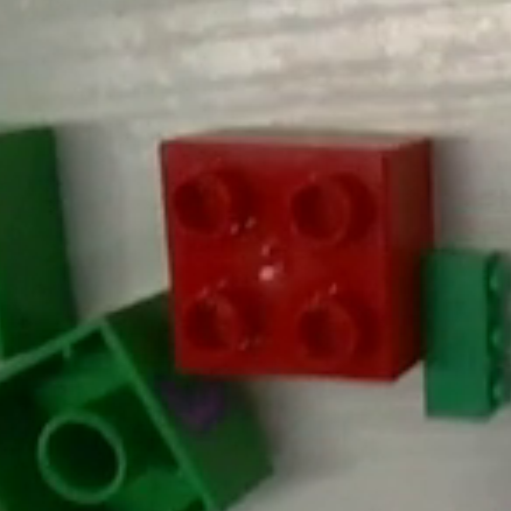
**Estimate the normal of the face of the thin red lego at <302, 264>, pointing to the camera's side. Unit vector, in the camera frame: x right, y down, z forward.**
(-0.38, 0.19, -0.91)

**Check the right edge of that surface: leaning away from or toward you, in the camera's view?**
Toward.

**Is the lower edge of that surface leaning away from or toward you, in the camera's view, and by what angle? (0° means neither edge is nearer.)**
Away by 12 degrees.

